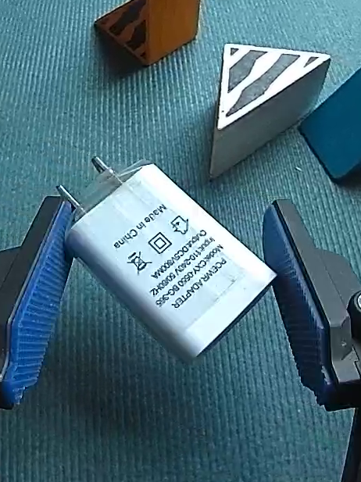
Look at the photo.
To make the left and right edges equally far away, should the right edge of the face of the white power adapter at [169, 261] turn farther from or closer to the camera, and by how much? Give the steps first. Normal (right, down, forward): [-0.01, -0.31, -0.95]
Result: turn it farther from the camera by 2°
